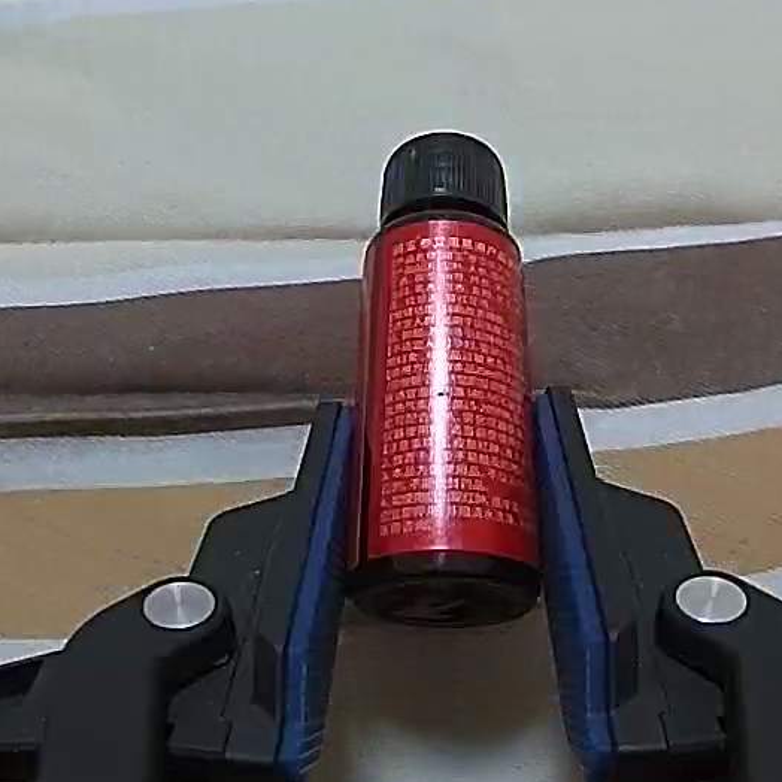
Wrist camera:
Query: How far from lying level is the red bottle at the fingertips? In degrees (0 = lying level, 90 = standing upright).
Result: 1°.
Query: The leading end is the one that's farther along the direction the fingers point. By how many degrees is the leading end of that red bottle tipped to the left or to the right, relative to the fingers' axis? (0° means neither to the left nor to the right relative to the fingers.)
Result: 1° right.
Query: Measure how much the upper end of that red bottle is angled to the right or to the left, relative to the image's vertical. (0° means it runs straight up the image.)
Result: 0°.
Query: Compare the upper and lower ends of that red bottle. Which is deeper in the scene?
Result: Upper.
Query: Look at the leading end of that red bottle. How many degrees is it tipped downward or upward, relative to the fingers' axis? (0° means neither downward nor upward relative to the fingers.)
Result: 32° up.
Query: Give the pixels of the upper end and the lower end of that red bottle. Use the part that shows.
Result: x=450, y=132 and x=447, y=627
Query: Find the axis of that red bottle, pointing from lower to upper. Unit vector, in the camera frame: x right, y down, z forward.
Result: (0.04, -0.86, 0.51)
